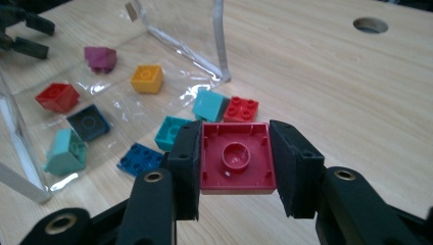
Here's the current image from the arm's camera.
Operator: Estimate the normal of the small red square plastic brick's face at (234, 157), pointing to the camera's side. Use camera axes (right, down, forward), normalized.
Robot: [-0.02, -0.55, -0.83]
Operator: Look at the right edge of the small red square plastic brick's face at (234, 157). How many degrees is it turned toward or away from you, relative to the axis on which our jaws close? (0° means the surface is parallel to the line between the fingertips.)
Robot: toward by 1 degree
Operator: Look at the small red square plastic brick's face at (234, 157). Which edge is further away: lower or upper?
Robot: upper
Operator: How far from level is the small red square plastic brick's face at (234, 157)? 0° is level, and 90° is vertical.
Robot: 5 degrees
